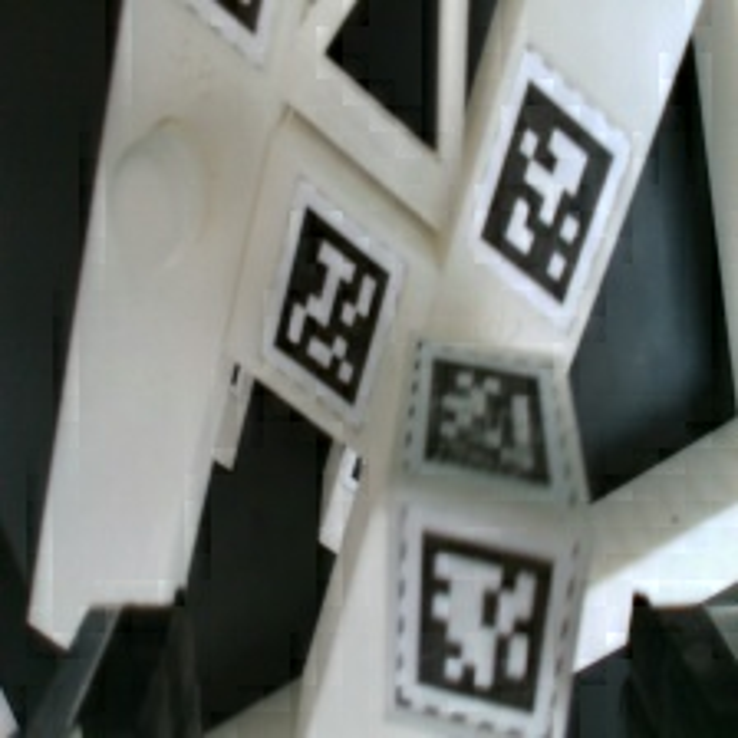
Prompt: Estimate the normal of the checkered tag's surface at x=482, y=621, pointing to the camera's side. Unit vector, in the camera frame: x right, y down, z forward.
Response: [-0.19, 0.43, -0.88]

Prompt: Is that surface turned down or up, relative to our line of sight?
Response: down

